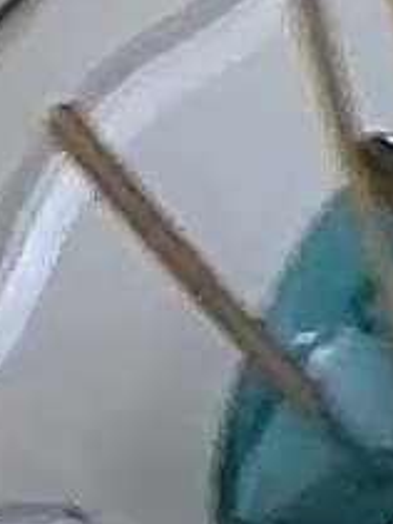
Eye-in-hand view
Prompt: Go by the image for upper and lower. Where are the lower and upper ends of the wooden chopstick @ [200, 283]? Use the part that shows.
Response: [358, 454] and [52, 106]

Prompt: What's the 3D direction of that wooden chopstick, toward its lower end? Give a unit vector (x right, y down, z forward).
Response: [0.69, 0.73, -0.01]

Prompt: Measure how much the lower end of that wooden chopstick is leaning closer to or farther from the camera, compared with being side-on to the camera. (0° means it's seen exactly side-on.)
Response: 0°

